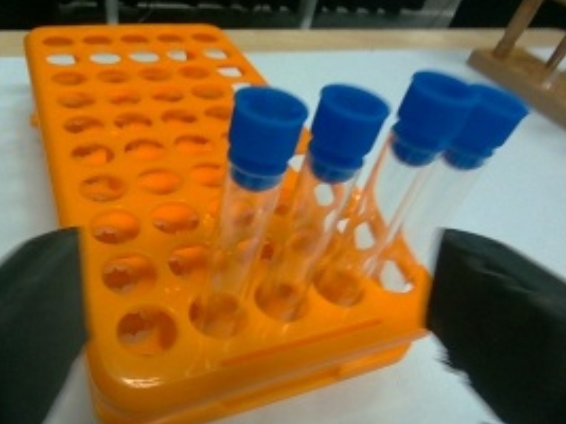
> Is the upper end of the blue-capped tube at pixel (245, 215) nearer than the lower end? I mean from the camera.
Yes.
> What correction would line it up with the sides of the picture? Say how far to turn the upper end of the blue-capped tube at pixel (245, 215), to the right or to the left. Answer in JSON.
{"turn": "left", "degrees": 14}
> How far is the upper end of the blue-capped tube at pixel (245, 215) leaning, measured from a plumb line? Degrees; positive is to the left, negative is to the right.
0
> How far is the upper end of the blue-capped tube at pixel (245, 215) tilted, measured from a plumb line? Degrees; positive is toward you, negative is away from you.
2
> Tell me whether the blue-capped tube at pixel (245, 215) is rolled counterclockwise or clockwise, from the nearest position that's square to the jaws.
CW.
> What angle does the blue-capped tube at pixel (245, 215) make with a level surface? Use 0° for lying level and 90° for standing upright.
88 deg.
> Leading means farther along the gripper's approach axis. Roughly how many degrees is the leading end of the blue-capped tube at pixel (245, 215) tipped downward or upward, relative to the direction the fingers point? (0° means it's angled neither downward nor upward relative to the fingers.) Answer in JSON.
{"direction": "down", "degrees": 60}
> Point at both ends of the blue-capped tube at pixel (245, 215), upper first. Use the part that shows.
(275, 89) and (215, 337)
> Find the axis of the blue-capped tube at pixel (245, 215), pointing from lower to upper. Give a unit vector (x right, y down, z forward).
[0.23, -0.71, -0.67]
